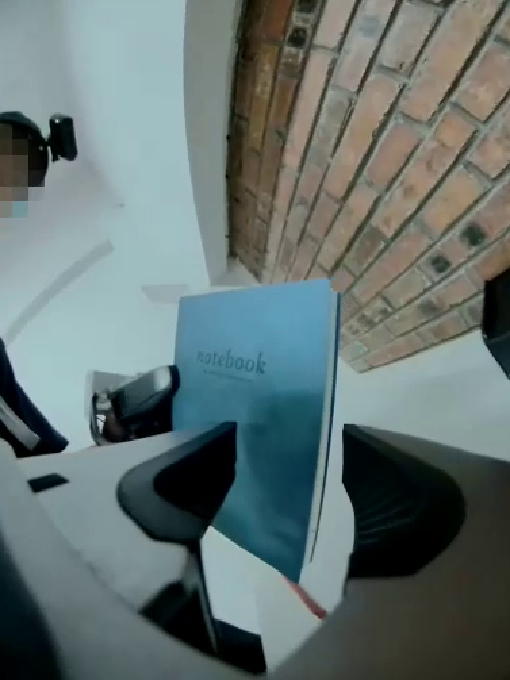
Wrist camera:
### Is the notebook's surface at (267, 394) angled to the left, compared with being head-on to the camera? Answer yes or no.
Yes

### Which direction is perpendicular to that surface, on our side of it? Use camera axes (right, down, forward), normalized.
(-0.61, -0.07, -0.79)

